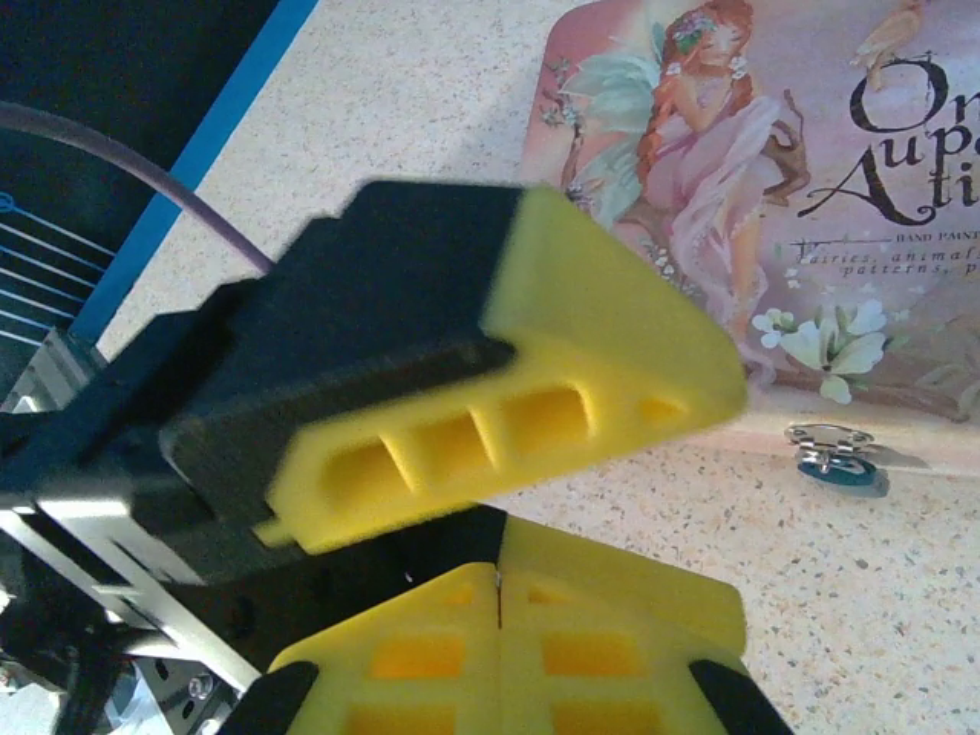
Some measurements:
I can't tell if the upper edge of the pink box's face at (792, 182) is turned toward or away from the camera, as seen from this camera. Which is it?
away
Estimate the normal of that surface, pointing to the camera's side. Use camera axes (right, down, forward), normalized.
x=-0.46, y=-0.29, z=-0.84
